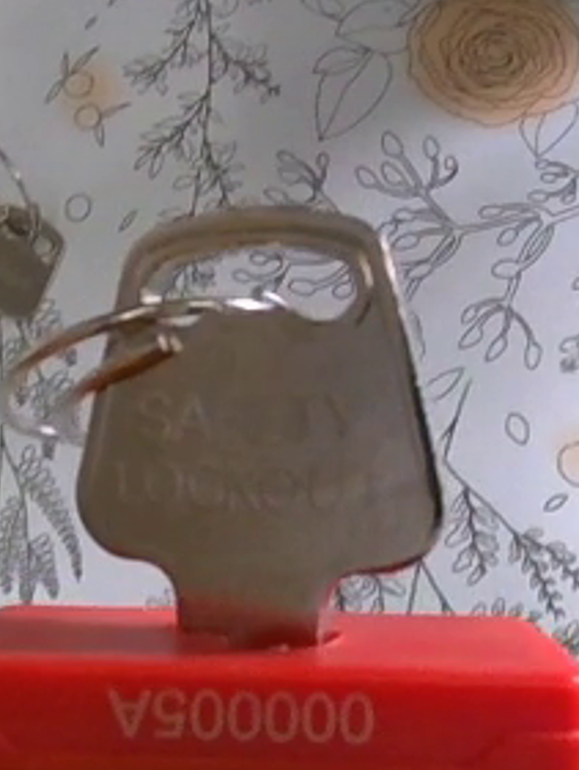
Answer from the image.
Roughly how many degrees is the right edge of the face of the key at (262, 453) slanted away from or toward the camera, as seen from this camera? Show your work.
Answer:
Normal (right, down, forward): x=-0.09, y=-0.04, z=-1.00
Result: 7° toward
